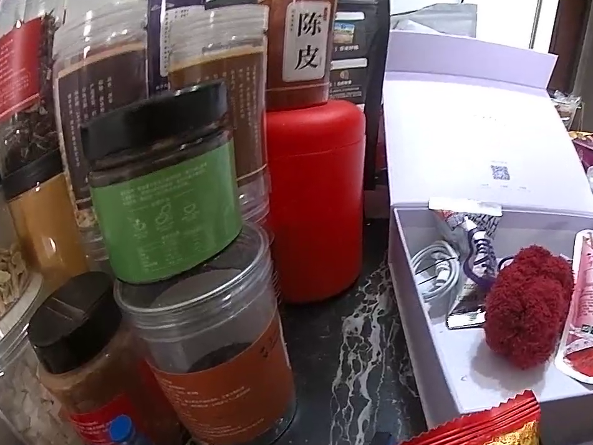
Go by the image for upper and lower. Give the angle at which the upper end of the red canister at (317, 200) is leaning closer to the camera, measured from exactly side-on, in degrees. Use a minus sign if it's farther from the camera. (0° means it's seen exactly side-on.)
21

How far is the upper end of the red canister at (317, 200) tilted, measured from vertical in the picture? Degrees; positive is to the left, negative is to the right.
0

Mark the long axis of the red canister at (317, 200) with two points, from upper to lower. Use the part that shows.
(321, 100) and (321, 301)

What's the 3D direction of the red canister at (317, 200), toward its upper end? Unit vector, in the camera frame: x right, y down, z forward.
x=-0.07, y=-0.92, z=-0.39

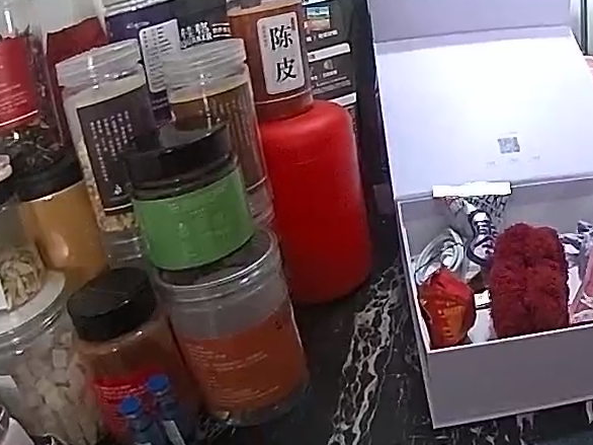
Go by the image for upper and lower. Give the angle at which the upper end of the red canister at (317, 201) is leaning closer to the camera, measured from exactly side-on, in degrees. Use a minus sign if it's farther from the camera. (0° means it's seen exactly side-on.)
19

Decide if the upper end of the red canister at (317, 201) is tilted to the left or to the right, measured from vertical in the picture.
To the left.

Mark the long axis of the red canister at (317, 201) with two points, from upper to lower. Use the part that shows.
(302, 102) and (335, 300)

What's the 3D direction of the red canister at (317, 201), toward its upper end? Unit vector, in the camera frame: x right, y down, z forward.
x=-0.18, y=-0.92, z=-0.34

